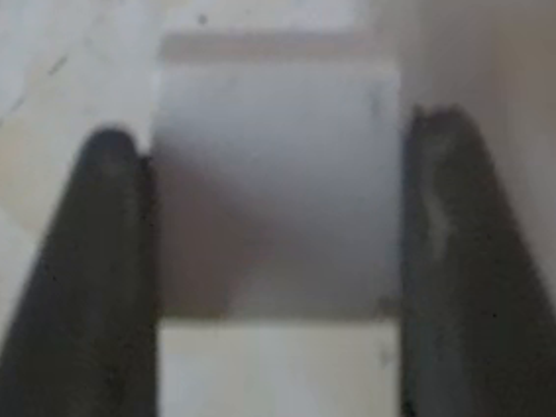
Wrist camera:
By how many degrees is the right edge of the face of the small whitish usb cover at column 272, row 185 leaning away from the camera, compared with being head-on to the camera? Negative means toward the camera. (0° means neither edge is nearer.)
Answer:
3
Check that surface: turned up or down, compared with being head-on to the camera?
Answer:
Down.
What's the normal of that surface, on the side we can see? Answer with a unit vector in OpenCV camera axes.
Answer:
(0.05, 0.28, -0.96)
